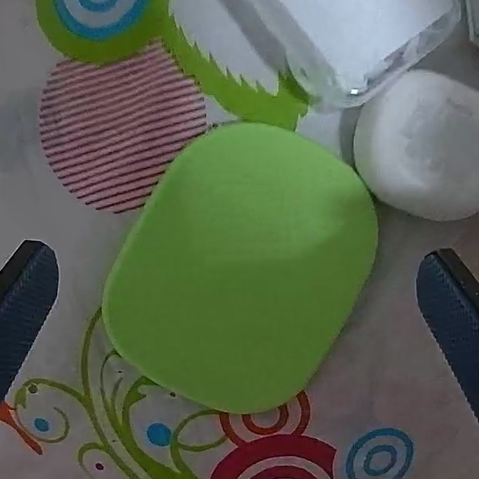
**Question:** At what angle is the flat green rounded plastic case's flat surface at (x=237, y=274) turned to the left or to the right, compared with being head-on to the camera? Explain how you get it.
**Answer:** Normal (right, down, forward): (0.03, 0.06, -1.00)
Result: Right by 1 deg.

